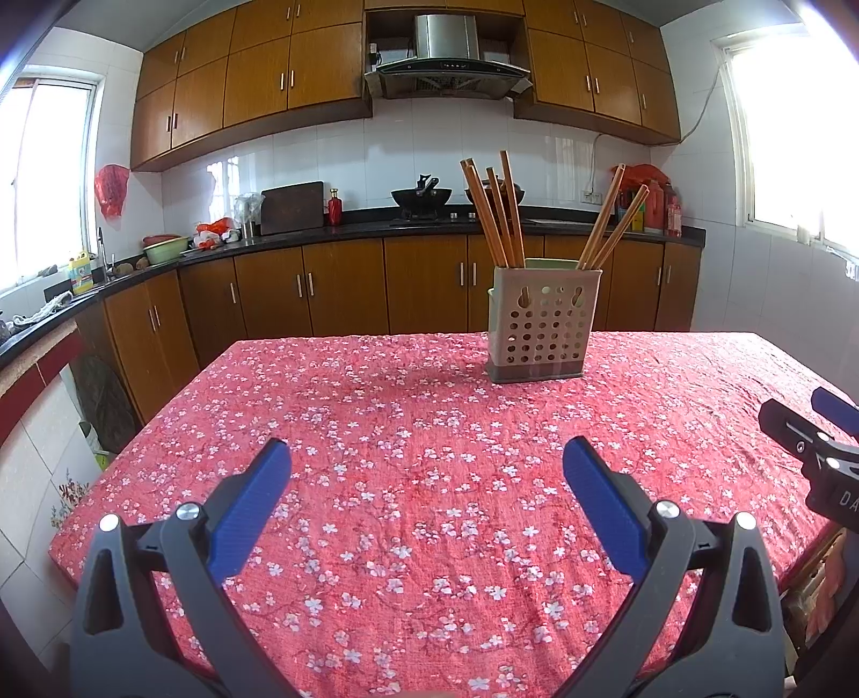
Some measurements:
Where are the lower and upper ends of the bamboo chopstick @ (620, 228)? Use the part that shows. (592, 270) and (647, 186)
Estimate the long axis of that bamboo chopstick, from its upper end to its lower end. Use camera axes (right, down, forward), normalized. (-0.43, 0.72, 0.54)
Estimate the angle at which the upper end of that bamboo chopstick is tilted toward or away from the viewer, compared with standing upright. Away from the viewer by 4 deg
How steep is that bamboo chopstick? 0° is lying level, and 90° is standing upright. 61 deg
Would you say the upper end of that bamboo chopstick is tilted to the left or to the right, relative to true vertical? To the right
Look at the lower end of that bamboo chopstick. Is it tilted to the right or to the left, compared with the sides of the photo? To the left
